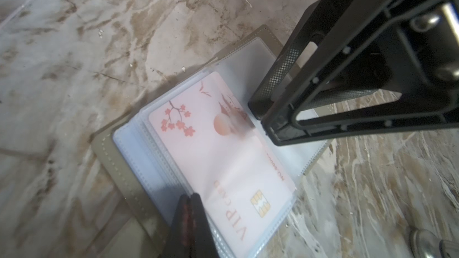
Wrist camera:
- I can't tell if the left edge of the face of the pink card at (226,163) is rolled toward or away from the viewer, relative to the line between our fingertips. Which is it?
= Toward
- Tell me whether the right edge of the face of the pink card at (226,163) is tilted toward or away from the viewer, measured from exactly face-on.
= Away
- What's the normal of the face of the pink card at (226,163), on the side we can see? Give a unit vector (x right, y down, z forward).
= (0.49, -0.18, -0.86)
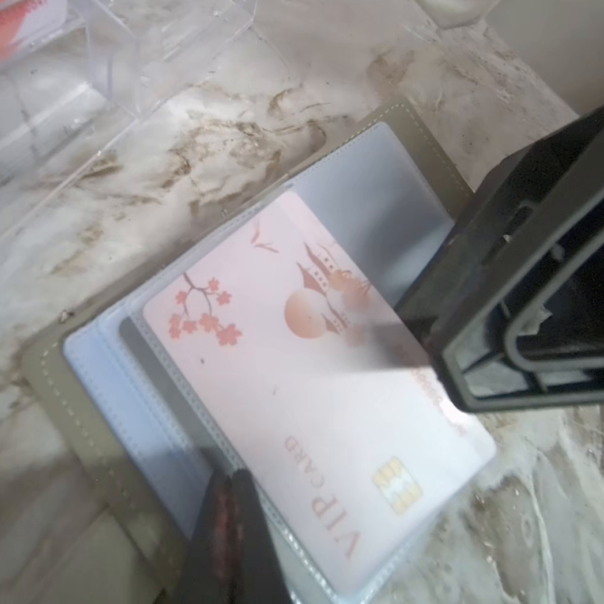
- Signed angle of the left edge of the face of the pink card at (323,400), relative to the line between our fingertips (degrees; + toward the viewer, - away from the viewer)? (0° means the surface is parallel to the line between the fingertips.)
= 5
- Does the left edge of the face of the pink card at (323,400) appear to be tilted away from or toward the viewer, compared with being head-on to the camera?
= Toward
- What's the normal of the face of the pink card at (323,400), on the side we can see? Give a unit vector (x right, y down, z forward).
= (0.25, -0.22, -0.94)
